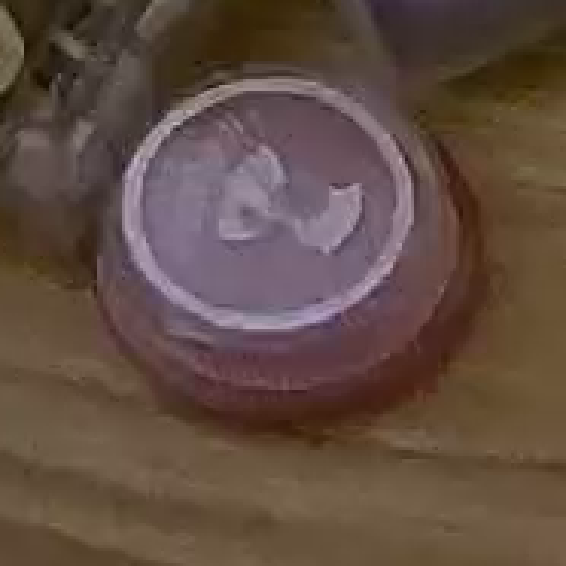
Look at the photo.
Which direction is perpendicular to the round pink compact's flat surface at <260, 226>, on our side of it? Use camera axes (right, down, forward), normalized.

[-0.08, -0.21, -0.98]

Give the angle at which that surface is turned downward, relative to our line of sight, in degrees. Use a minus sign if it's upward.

-14

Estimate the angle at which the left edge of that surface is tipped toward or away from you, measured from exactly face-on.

away by 6 degrees

